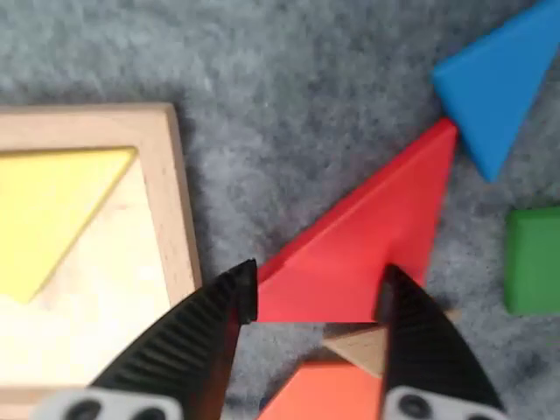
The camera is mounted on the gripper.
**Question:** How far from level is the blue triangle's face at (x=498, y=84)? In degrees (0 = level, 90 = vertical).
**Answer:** 1 degree

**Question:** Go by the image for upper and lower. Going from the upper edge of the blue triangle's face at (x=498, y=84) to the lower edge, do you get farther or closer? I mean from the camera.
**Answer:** farther

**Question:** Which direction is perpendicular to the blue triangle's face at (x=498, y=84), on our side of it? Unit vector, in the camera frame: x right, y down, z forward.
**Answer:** x=-0.05, y=0.46, z=-0.89

